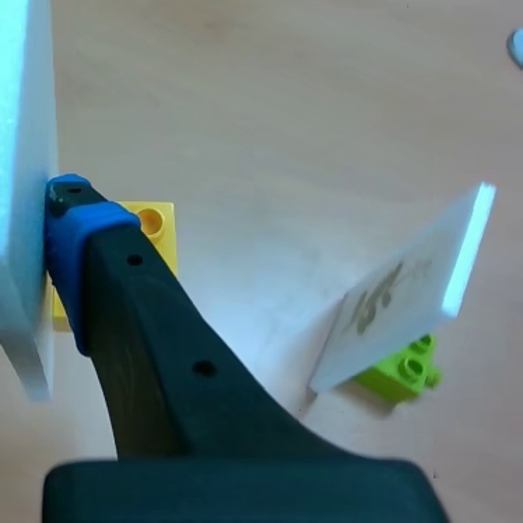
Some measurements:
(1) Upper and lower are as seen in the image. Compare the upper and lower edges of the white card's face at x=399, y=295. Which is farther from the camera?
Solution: upper
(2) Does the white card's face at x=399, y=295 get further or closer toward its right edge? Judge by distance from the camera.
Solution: closer
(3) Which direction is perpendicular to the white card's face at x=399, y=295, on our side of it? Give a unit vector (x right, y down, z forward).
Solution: [-0.85, -0.52, -0.09]
